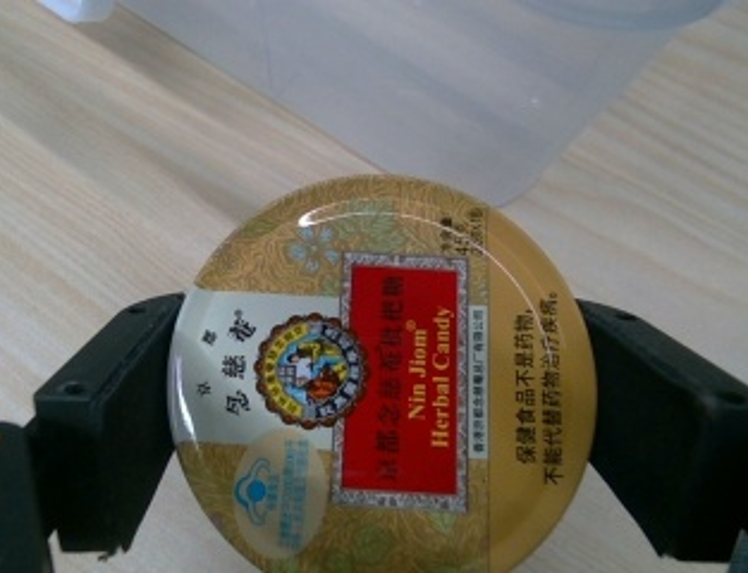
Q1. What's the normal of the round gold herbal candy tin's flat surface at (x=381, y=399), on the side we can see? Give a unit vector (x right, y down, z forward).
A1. [0.08, -0.18, -0.98]

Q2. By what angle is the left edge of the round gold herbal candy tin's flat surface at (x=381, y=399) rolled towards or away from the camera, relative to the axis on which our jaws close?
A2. away by 2°

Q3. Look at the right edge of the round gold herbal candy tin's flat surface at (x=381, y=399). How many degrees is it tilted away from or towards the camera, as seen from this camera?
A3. away by 6°

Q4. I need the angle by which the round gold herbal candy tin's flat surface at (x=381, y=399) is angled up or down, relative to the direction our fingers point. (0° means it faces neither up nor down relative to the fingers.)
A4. up by 28°

